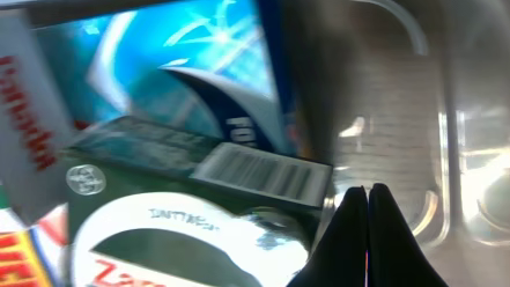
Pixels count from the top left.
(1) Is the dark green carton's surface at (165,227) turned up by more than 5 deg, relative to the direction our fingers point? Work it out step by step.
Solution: Normal (right, down, forward): (-0.32, 0.34, -0.88)
Fingers: (0.25, -0.56, 0.79)
Result: yes
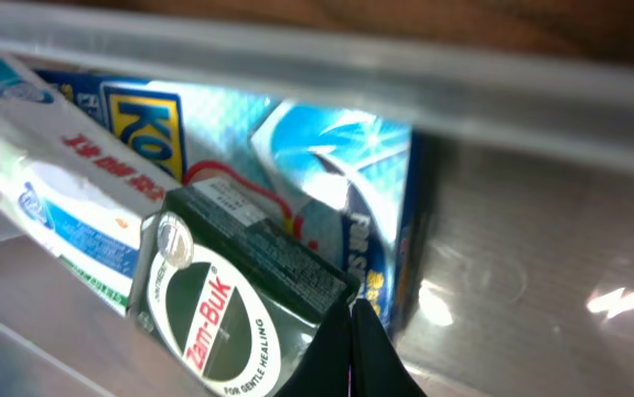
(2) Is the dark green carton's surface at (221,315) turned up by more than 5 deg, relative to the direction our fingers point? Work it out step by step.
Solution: Normal (right, down, forward): (-0.45, 0.18, -0.88)
Fingers: (0.09, -0.42, 0.90)
Result: yes
